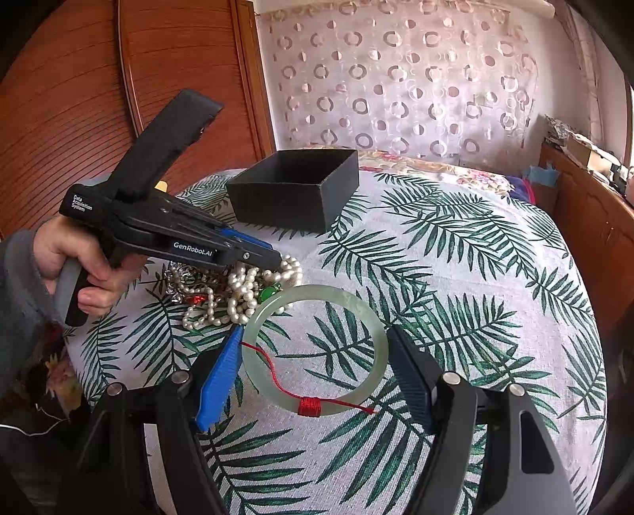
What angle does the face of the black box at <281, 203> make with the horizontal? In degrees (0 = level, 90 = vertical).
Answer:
90°
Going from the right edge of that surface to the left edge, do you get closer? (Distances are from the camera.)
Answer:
no
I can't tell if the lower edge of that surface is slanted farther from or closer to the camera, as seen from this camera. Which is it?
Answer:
farther
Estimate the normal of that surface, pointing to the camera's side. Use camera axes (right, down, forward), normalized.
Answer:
x=-0.40, y=0.63, z=-0.66
